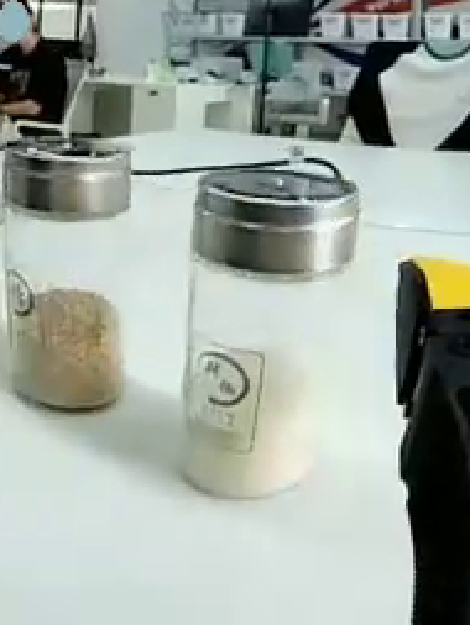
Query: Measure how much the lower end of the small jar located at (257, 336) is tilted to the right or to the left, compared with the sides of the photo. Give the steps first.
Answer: Ends: lower (237, 498); upper (270, 170)
Result: 6° left
